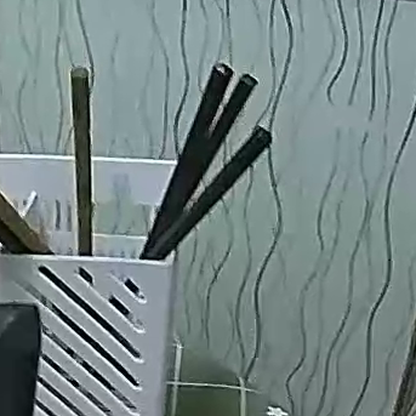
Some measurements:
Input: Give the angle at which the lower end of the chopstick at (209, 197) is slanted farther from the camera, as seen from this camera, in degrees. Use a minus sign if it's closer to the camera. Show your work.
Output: Ends: lower (147, 263); upper (270, 131)
Axis, upper to lower (right, down, forward): x=-0.52, y=0.54, z=0.67
Result: 42
